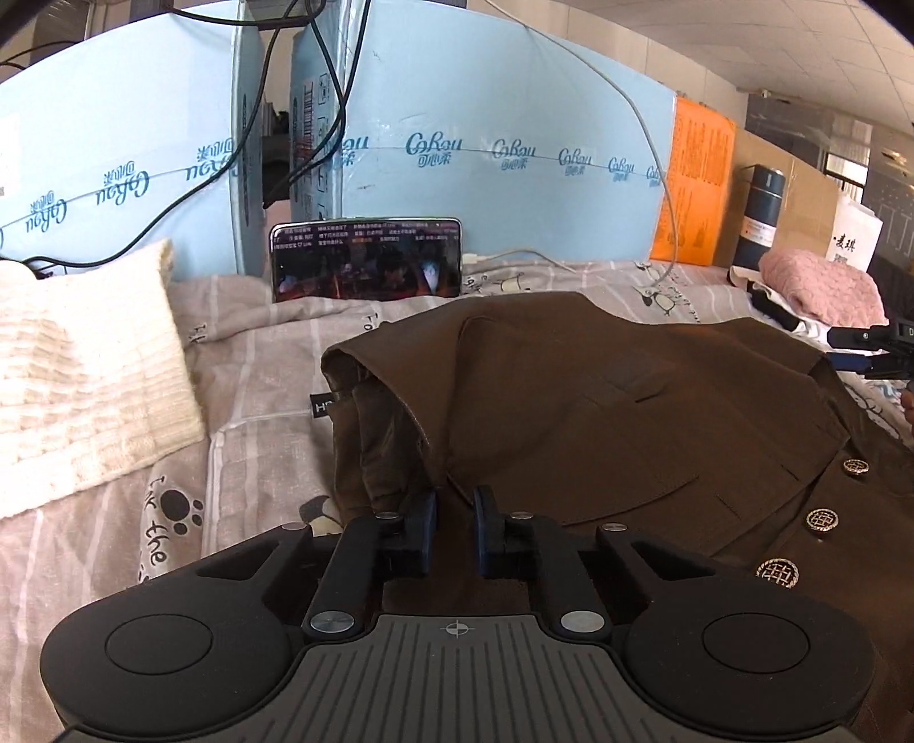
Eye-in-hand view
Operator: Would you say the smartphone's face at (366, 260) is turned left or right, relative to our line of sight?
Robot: right
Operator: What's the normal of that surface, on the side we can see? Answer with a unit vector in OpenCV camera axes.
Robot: (0.44, 0.25, -0.86)
